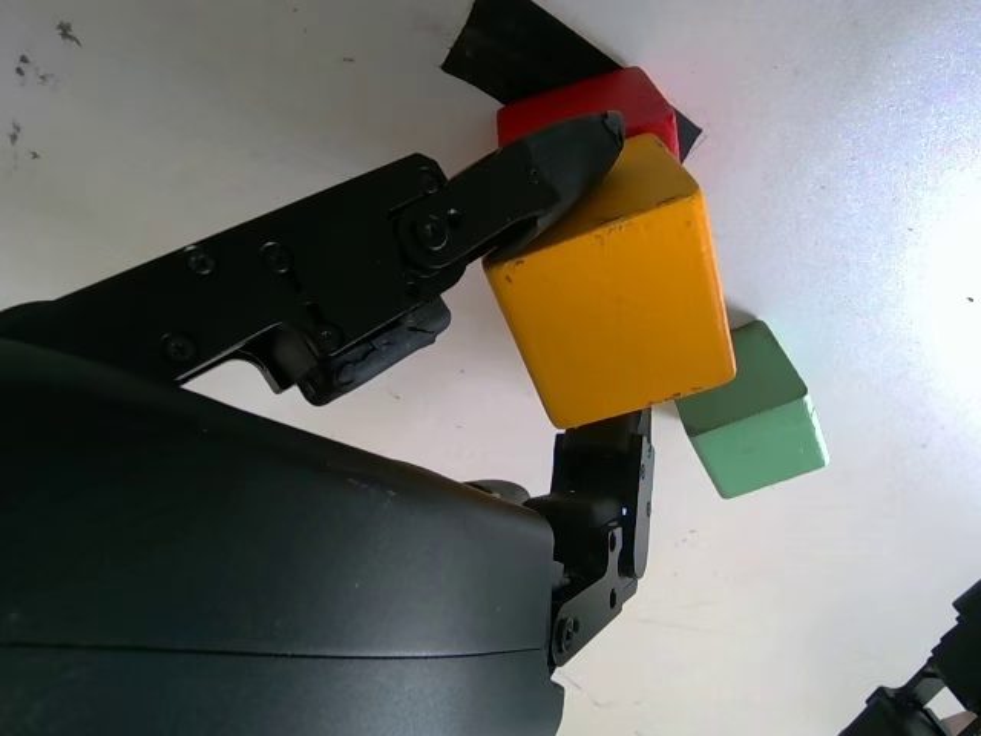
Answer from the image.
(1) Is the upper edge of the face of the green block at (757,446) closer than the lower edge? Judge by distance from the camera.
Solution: Yep.
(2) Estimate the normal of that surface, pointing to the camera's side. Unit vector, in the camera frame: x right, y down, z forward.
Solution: x=0.04, y=0.60, z=-0.80
